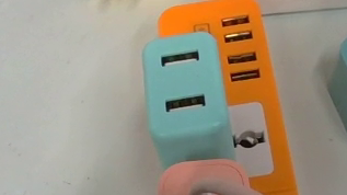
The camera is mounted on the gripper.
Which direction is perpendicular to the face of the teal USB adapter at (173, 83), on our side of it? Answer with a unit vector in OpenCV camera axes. [-0.16, -0.55, -0.82]
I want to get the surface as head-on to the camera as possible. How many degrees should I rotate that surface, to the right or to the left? Turn it to the right by 11 degrees
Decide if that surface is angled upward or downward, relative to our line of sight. Upward
